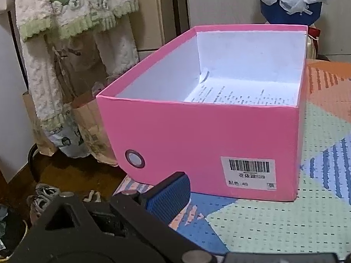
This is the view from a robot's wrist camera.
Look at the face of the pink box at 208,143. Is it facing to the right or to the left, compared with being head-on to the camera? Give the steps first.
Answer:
Normal (right, down, forward): (-0.42, 0.55, -0.73)
Result: Left.
